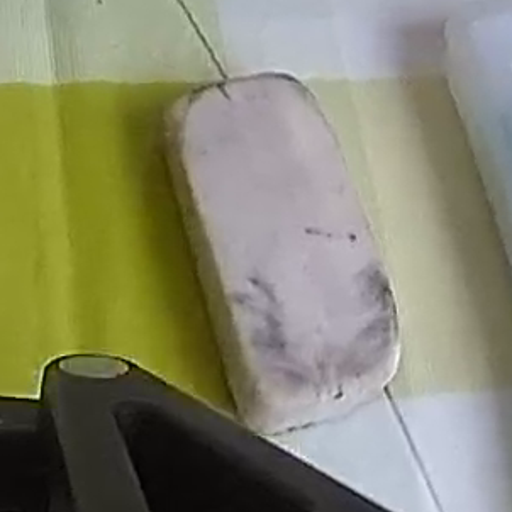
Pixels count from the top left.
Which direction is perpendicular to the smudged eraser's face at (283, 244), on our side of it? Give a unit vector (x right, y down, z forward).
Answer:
[0.20, -0.49, -0.85]
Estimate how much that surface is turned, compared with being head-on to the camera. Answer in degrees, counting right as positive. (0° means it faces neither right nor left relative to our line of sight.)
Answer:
14
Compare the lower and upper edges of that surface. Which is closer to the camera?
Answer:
The lower edge.
